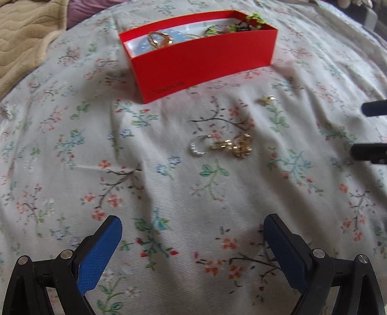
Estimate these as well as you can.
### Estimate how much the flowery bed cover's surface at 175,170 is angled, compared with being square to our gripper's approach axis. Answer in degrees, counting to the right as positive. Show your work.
Normal (right, down, forward): [-0.05, -0.48, -0.87]
Fingers: [-0.01, -0.23, 0.97]
Result: -5

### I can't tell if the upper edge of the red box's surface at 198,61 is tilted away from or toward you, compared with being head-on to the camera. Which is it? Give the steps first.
Normal (right, down, forward): [0.43, 0.77, -0.48]
Result: toward me

